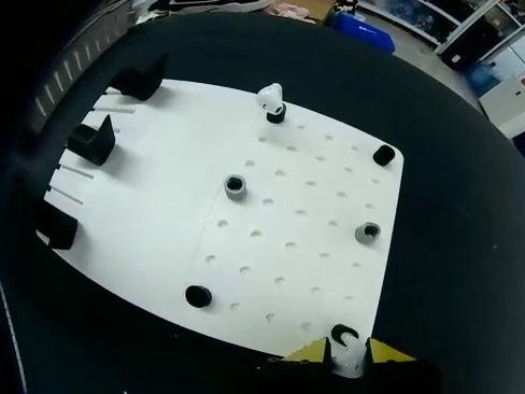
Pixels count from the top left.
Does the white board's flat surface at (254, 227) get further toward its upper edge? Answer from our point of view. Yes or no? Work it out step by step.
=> Normal (right, down, forward): (0.01, -0.38, -0.92)
Result: yes
